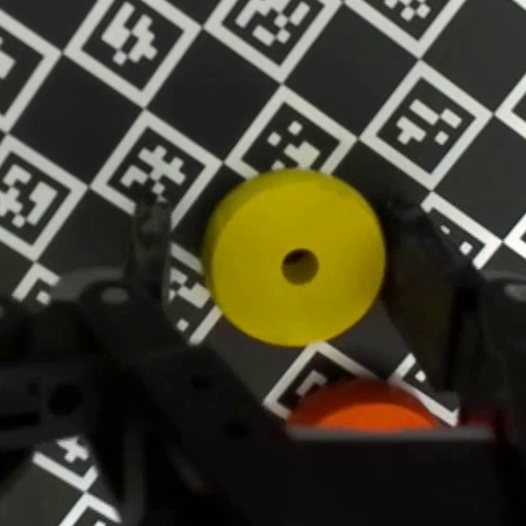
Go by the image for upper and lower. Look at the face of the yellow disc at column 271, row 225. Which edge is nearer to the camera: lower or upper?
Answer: Upper.
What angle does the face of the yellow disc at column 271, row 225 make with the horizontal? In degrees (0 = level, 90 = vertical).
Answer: 2°.
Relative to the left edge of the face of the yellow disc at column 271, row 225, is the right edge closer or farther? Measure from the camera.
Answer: Farther.
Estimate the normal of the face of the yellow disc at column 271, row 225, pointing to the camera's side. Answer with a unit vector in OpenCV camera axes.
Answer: x=0.17, y=0.35, z=-0.92
